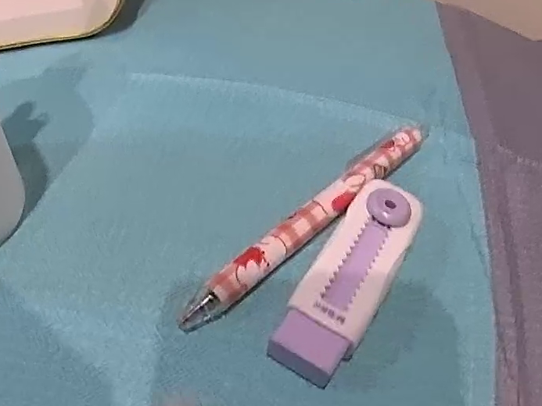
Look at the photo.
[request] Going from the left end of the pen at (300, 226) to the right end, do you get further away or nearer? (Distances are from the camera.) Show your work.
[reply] Ends: right (418, 127); left (181, 327)
Axis, left to right (right, down, forward): [0.67, -0.53, 0.52]
Result: further away
